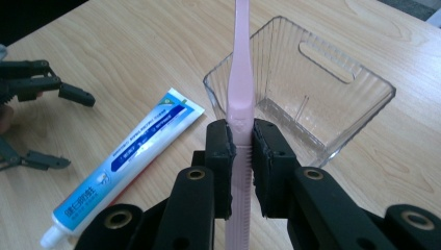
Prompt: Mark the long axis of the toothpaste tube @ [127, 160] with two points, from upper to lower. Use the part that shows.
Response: [189, 96] and [44, 247]

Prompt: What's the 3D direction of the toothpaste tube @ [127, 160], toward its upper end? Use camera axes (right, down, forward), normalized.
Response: x=0.57, y=-0.71, z=0.41

